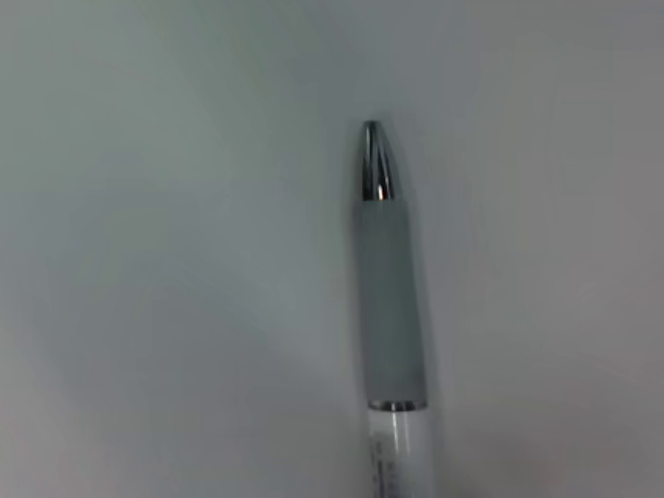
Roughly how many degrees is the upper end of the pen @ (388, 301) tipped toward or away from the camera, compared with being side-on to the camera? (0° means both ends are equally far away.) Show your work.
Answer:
Ends: upper (372, 121); lower (405, 497)
Axis, lower to upper (right, down, forward): [-0.06, -1.00, 0.06]
Result: 0°
